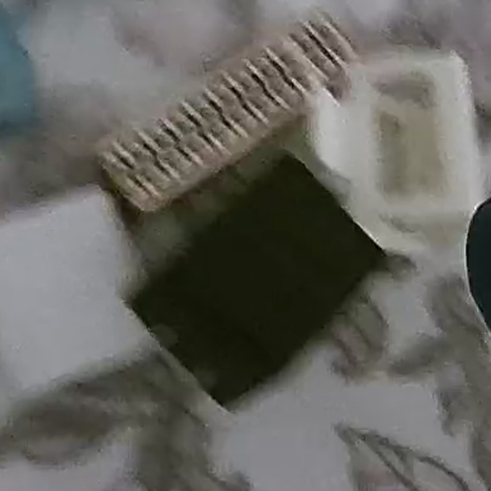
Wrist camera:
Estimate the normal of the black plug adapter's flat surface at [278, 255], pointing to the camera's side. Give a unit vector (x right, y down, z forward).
(0.50, -0.44, -0.75)
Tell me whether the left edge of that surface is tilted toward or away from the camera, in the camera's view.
Toward the camera.
